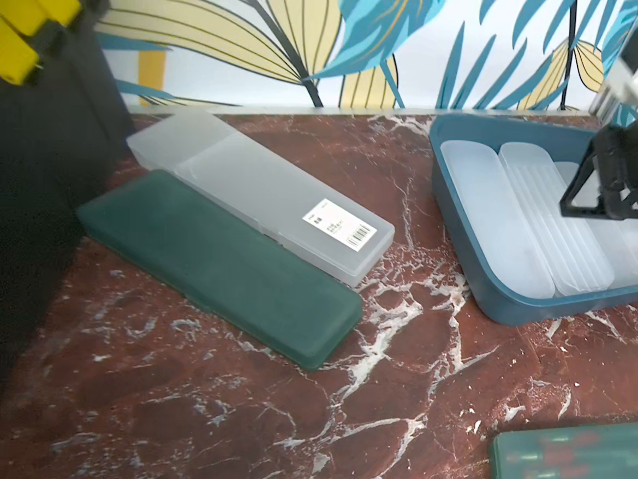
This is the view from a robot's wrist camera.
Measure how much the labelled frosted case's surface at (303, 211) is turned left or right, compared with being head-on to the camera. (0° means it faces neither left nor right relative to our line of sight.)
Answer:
0°.
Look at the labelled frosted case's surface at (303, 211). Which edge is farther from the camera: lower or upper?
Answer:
The upper edge.
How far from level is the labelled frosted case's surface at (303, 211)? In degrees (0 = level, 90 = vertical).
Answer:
2°.
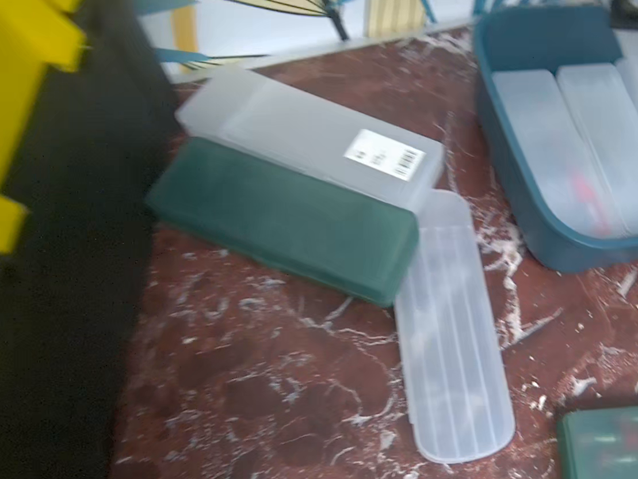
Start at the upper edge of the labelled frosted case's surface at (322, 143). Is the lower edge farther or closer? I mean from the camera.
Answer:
Closer.
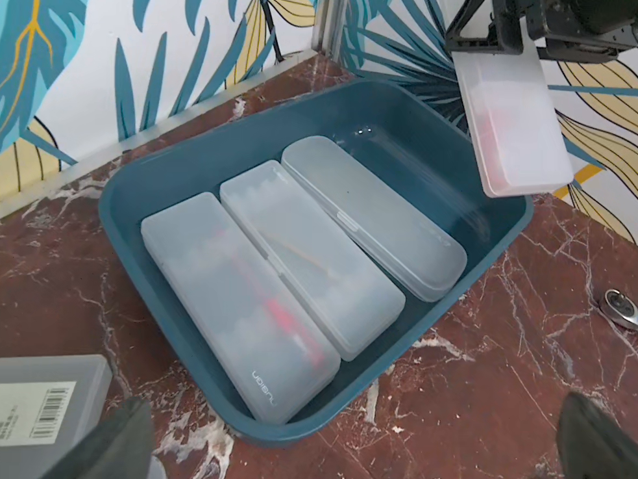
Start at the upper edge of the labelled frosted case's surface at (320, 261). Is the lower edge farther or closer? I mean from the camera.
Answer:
Closer.
